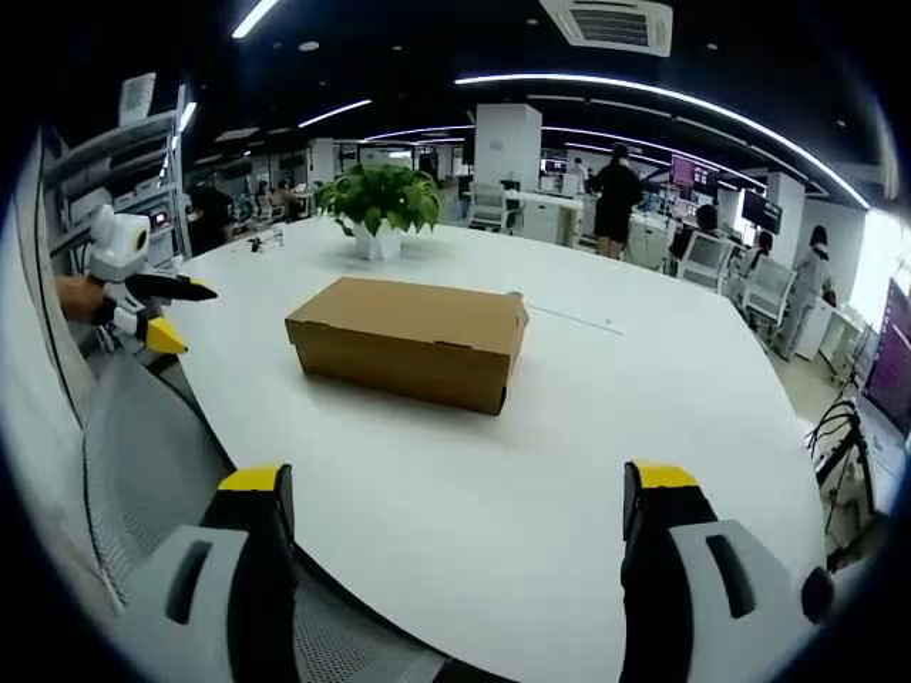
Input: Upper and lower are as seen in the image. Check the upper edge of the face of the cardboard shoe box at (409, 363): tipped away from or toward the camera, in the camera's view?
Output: toward
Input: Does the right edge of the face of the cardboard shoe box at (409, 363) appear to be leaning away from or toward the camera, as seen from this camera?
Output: toward
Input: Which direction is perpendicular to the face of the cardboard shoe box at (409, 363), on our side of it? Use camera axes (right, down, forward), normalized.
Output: x=-0.25, y=0.55, z=-0.80
